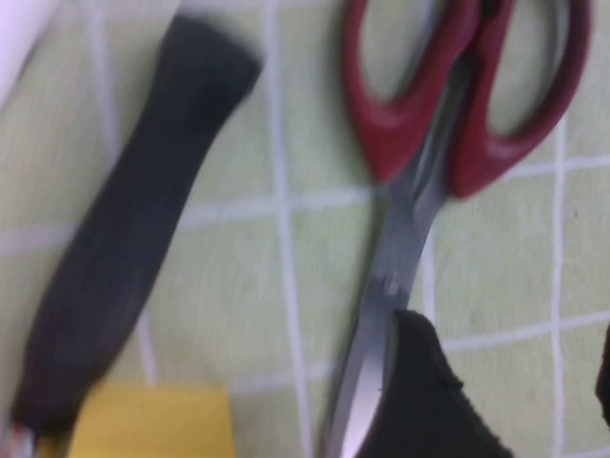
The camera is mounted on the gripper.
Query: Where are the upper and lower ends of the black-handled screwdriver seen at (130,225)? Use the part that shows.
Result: (224,31) and (28,433)
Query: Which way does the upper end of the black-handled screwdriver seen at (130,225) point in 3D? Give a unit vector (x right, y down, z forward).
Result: [0.45, -0.89, -0.04]
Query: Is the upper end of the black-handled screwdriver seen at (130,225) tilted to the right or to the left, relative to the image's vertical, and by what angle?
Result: Right by 26 degrees
